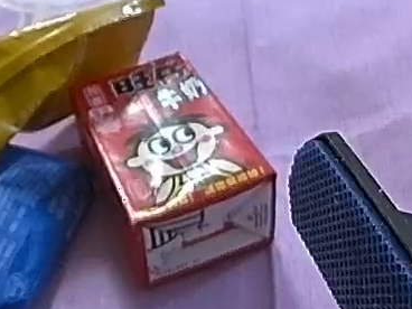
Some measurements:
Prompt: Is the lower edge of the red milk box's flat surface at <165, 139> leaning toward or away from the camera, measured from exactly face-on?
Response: toward

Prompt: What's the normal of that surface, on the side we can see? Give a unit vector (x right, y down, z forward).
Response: (-0.08, -0.77, -0.64)

